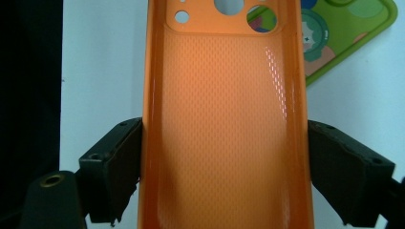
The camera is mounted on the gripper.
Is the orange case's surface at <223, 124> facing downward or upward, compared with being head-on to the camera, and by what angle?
8° upward
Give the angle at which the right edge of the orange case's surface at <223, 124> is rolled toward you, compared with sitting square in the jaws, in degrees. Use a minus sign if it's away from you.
0
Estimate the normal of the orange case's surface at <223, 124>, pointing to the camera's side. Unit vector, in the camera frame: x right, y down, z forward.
(0.01, -0.18, -0.98)
